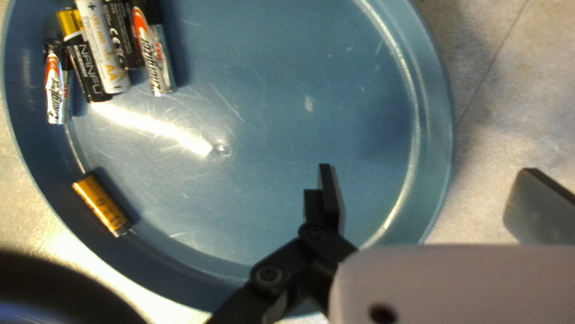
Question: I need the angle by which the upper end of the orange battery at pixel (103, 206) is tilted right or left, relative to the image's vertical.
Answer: 39 degrees left

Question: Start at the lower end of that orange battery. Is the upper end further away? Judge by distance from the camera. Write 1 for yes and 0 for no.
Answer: 0

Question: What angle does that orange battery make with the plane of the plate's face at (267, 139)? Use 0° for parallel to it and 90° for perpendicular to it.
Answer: 0 degrees

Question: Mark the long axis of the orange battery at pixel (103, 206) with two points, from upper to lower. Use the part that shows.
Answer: (81, 178) and (125, 233)

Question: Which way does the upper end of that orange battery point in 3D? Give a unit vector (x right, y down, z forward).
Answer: x=-0.44, y=-0.83, z=-0.34

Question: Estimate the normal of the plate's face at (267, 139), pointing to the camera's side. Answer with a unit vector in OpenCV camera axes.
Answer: x=-0.15, y=0.44, z=-0.88

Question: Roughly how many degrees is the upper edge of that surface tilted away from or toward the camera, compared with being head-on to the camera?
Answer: 23 degrees toward

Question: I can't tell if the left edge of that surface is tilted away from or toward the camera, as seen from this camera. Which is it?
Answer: away

